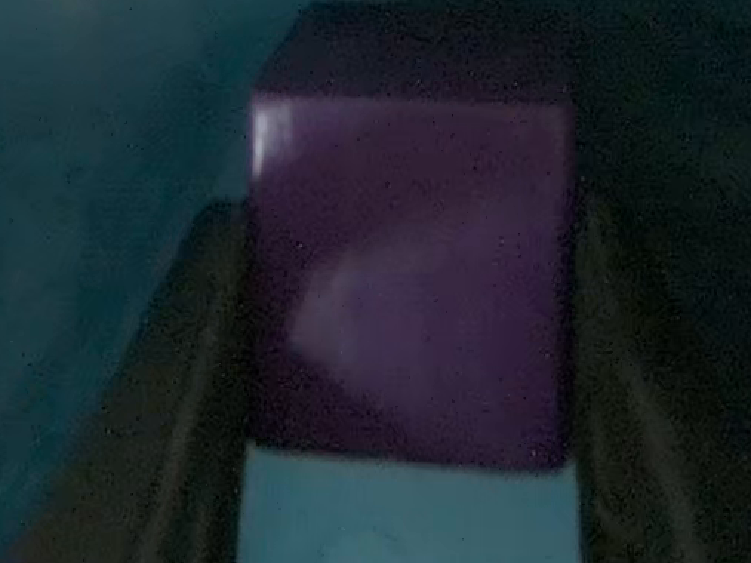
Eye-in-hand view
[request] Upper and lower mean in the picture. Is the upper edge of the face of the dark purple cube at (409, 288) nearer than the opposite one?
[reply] Yes
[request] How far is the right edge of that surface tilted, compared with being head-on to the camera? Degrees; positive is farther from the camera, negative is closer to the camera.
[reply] -2
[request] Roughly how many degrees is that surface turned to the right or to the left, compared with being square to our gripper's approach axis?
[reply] To the left by 2 deg
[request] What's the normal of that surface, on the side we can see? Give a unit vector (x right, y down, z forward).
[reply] x=-0.06, y=0.37, z=-0.93
